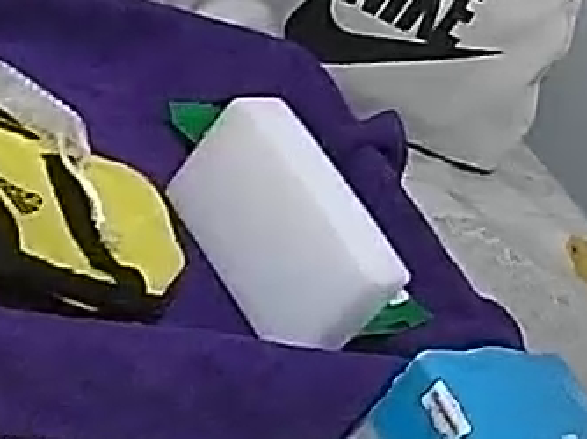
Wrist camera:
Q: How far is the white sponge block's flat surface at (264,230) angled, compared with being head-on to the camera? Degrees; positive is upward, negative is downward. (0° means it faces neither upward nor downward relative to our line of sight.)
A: -4
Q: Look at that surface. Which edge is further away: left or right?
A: the left edge
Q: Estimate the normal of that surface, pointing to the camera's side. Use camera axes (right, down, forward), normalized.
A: [-0.53, 0.04, -0.85]
